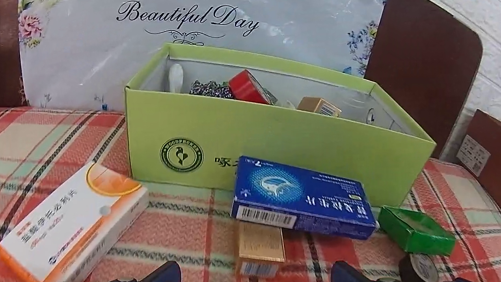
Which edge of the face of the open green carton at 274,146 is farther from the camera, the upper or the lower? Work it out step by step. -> Normal (right, down, forward): [0.04, 0.52, -0.85]
Result: The lower edge
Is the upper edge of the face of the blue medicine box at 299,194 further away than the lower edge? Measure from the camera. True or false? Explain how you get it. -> Normal (right, down, forward): [0.21, -0.84, -0.49]
Result: True
